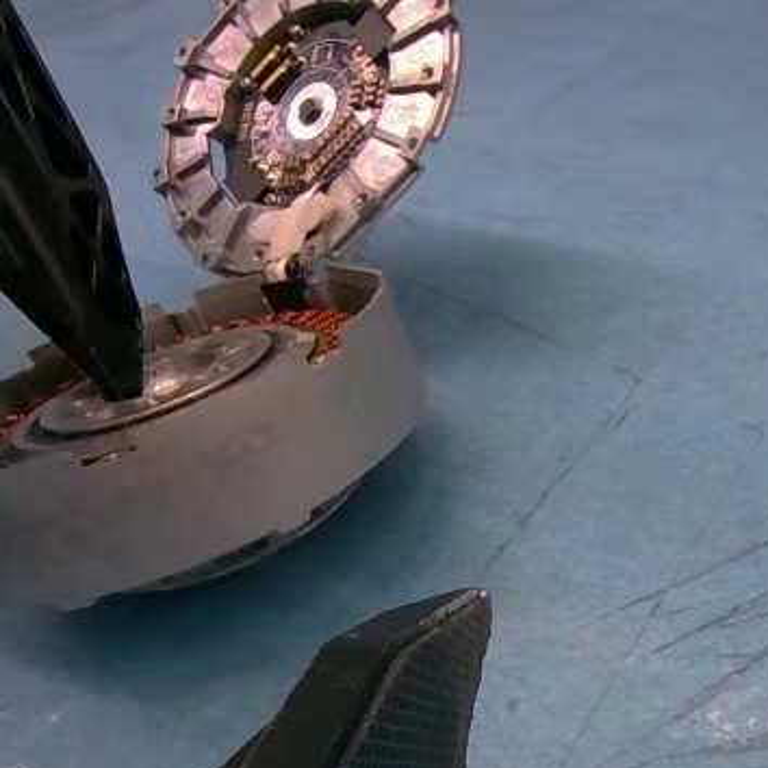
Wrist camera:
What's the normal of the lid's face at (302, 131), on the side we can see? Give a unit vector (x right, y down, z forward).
[-0.57, -0.31, -0.76]
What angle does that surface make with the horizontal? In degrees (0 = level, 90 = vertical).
35°.
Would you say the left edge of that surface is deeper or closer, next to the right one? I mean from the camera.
Deeper.
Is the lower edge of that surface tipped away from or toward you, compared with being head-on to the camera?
Toward me.
